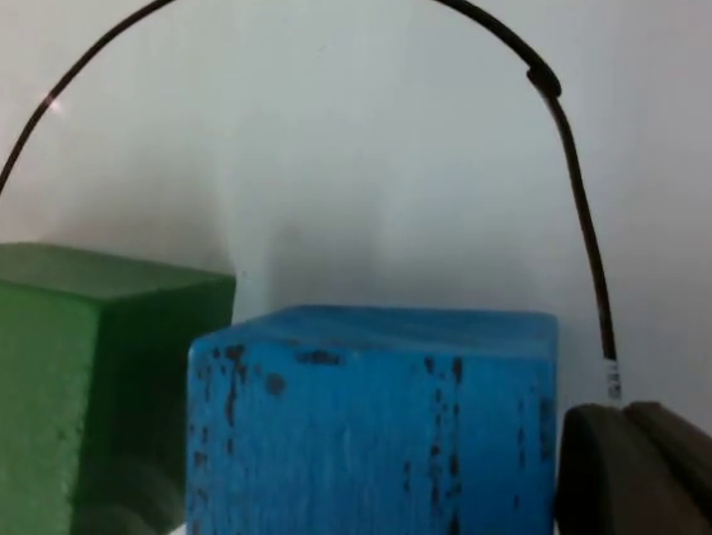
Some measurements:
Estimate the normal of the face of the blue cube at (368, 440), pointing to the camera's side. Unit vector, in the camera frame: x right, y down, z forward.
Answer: x=-0.22, y=-0.04, z=-0.98
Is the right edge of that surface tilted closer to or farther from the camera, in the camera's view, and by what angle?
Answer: Closer to the camera by 12 degrees
